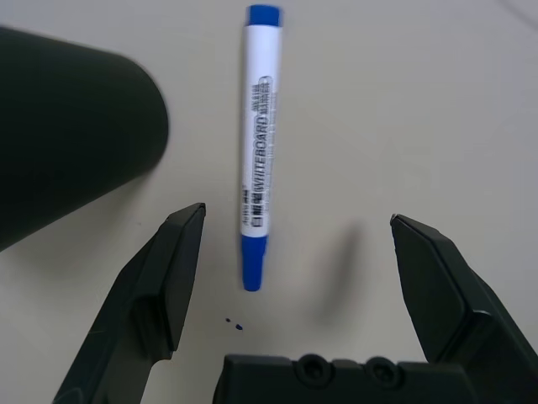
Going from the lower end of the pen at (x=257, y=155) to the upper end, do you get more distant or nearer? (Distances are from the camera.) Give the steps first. Ends: upper (x=264, y=4); lower (x=250, y=291)
Axis, lower to upper (right, down, forward): (0.06, -0.94, -0.34)
Result: Nearer
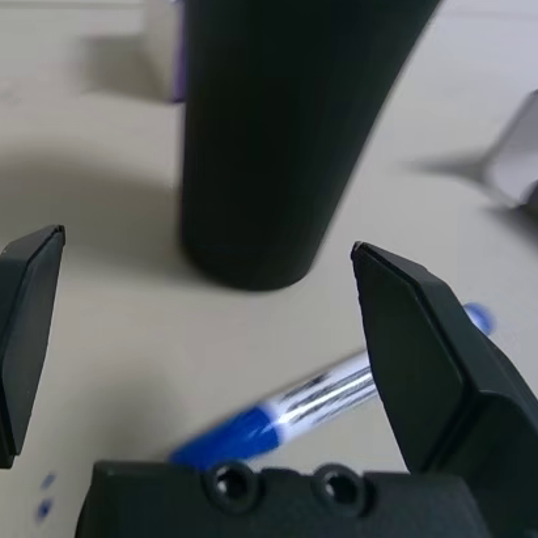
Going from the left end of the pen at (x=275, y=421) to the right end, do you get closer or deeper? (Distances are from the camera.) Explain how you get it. Ends: right (x=377, y=373); left (x=174, y=468)
Axis, left to right (right, down, forward): (0.81, -0.29, 0.50)
Result: Deeper
